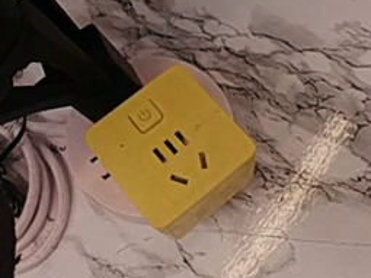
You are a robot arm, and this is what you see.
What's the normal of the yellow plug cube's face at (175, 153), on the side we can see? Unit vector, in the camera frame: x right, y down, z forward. x=-0.08, y=-0.29, z=-0.95
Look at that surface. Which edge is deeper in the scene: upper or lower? upper
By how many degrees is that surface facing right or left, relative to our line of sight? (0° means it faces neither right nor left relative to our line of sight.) left by 6°
